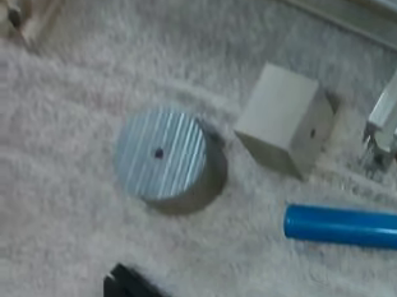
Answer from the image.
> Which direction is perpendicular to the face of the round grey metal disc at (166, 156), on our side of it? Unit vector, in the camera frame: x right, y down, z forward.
(-0.33, -0.34, -0.88)
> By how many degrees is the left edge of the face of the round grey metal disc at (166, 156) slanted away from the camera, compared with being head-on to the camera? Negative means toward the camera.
23
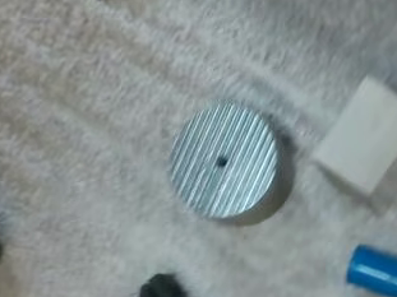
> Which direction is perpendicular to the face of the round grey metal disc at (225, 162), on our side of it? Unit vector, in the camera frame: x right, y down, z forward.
(-0.35, -0.24, -0.91)
